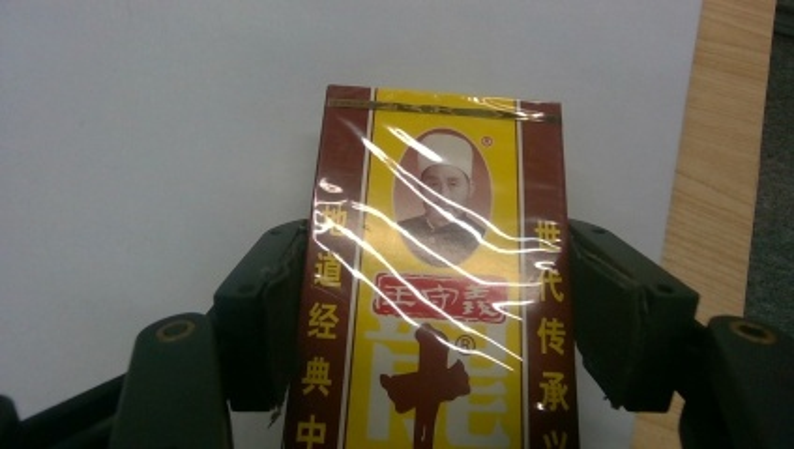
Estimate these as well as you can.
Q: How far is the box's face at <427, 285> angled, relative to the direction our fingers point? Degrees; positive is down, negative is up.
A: -31
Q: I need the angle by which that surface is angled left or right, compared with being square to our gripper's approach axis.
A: 1° right
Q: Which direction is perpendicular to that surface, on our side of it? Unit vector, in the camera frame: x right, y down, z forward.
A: (0.02, -0.23, -0.97)
